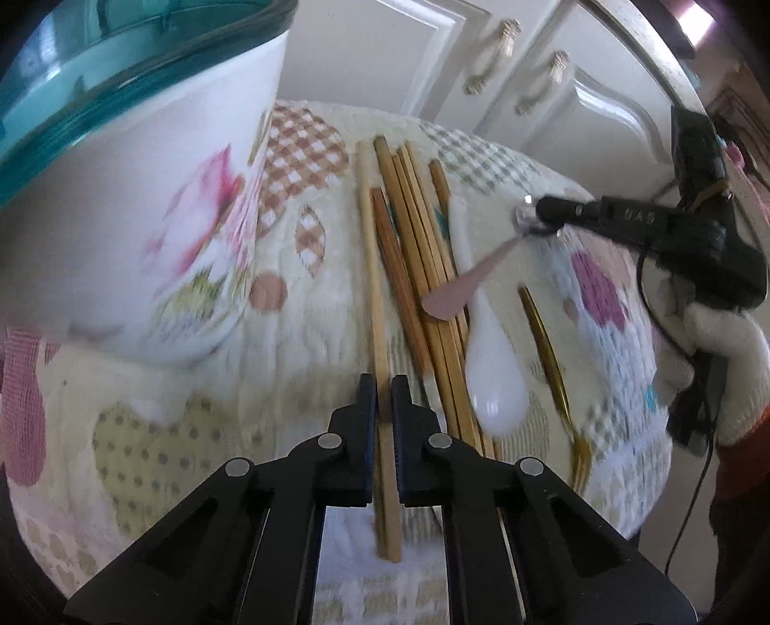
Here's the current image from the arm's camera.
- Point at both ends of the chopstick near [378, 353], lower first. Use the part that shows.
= [396, 562] and [362, 141]
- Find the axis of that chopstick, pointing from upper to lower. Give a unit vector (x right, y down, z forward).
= x=0.09, y=0.92, z=-0.37
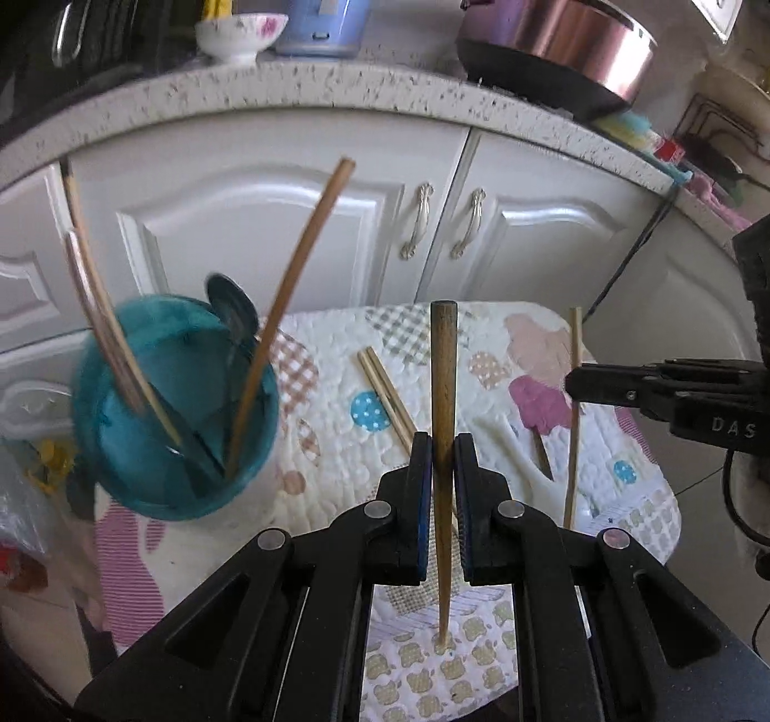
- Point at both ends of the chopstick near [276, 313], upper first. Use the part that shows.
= [350, 159] and [228, 478]
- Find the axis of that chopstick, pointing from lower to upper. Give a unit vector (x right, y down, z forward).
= x=0.42, y=-0.88, z=-0.24
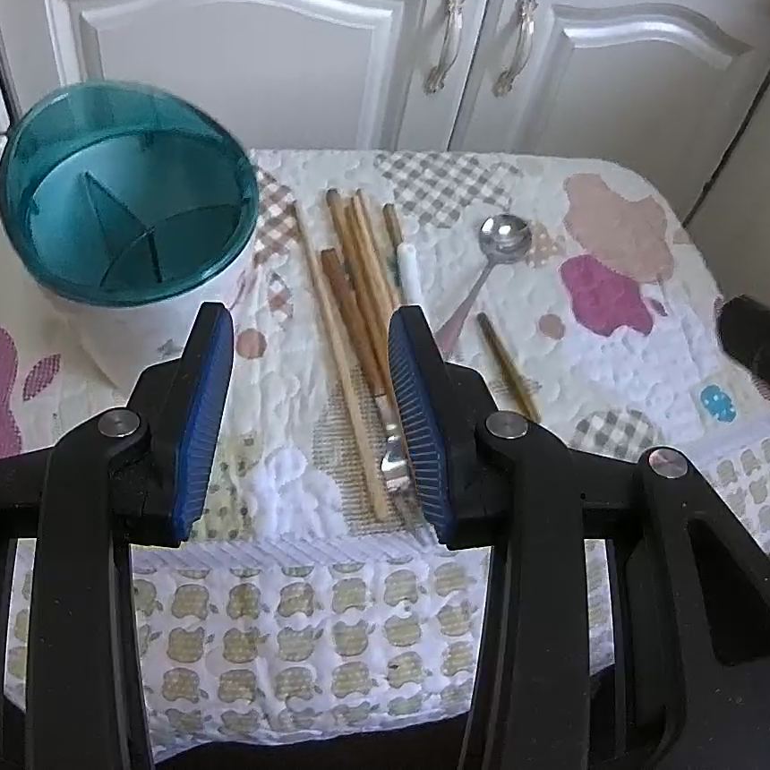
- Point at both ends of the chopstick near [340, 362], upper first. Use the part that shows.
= [296, 200] and [385, 522]
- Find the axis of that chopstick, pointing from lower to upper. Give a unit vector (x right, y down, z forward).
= x=-0.28, y=-0.88, z=0.38
